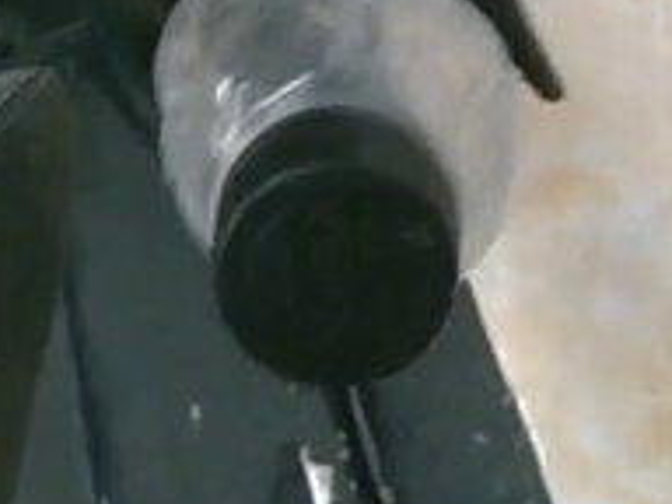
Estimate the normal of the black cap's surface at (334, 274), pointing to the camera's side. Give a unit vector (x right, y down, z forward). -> x=-0.01, y=0.33, z=-0.94
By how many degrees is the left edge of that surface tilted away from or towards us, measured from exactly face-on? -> 1 deg away from us
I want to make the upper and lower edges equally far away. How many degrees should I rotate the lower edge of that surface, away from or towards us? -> turn it 20 deg towards us
